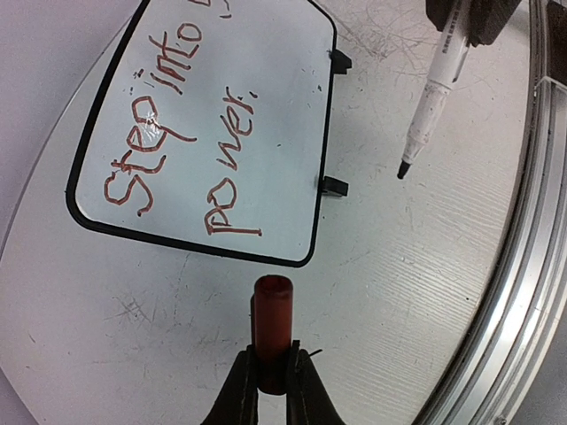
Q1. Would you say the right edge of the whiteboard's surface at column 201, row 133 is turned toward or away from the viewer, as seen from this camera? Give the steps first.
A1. Normal (right, down, forward): x=0.70, y=-0.03, z=-0.72
Result: Away.

